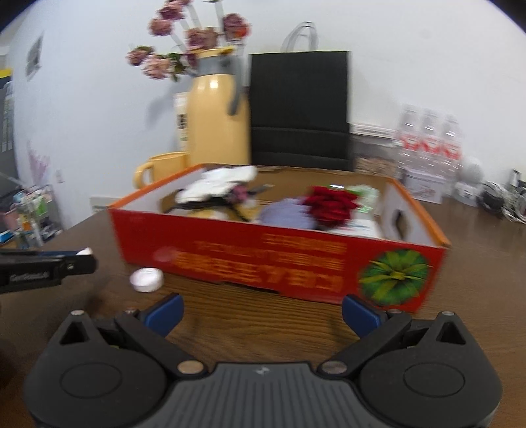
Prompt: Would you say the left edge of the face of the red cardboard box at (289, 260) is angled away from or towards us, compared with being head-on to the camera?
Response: away

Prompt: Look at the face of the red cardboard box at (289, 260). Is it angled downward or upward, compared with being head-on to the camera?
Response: down

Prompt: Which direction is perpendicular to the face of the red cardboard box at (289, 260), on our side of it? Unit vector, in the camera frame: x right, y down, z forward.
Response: (-0.27, 0.41, -0.87)

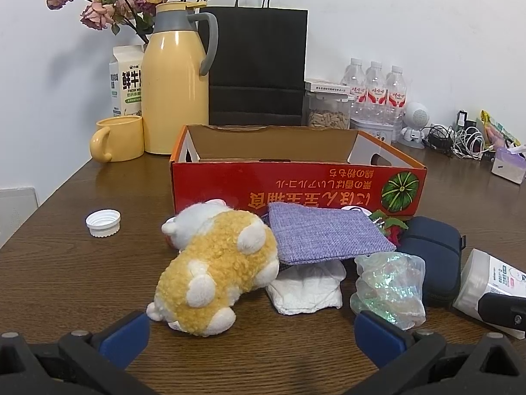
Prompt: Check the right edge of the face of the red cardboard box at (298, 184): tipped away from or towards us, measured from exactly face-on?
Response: away

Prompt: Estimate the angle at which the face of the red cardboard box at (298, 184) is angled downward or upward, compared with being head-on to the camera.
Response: down by 24°

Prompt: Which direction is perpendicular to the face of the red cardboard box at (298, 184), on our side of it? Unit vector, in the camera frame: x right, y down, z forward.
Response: (0.15, 0.43, -0.89)

